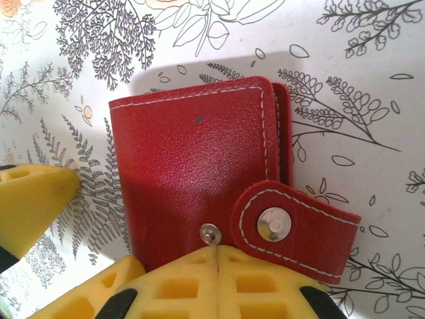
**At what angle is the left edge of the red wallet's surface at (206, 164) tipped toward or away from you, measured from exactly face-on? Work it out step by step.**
Normal (right, down, forward): [-0.47, 0.17, -0.87]
Result: away from me by 30 deg

